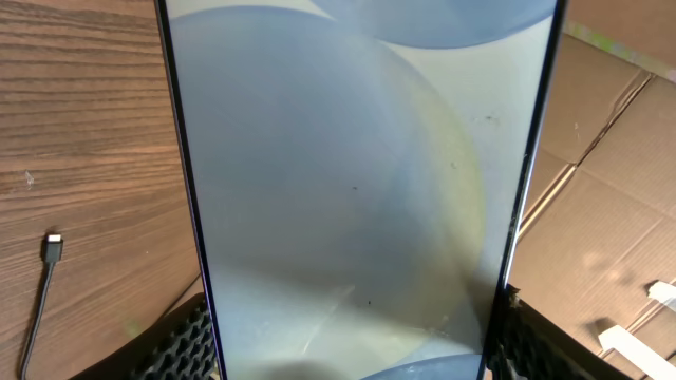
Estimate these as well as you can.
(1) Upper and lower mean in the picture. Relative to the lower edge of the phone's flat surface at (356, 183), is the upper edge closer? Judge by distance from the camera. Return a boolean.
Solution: true
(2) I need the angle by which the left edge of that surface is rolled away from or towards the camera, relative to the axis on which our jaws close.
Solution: 0°
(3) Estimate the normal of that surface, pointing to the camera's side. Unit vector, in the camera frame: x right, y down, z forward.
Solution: [-0.01, 0.36, -0.93]
